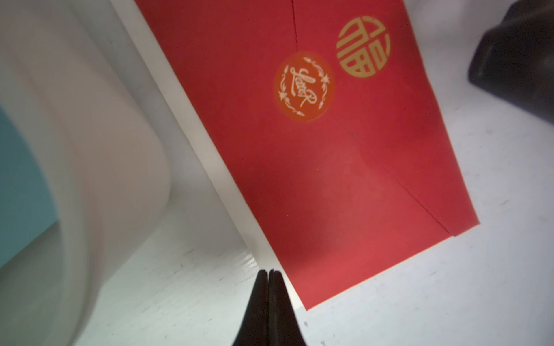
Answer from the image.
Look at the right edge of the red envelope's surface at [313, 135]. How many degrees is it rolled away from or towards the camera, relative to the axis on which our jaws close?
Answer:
Away by 1°.
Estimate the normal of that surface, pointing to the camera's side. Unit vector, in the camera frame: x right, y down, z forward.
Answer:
(0.03, 0.20, -0.98)
